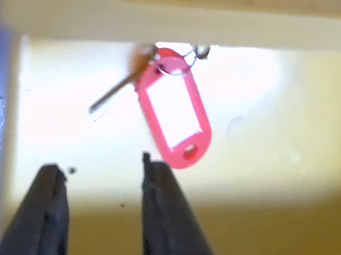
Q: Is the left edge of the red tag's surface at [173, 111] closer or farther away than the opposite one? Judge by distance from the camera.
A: closer
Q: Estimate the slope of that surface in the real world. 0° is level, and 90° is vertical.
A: 5 deg
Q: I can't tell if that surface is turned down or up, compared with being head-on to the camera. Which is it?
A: down
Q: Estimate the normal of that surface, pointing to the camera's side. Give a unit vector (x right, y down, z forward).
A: (0.33, 0.53, -0.78)
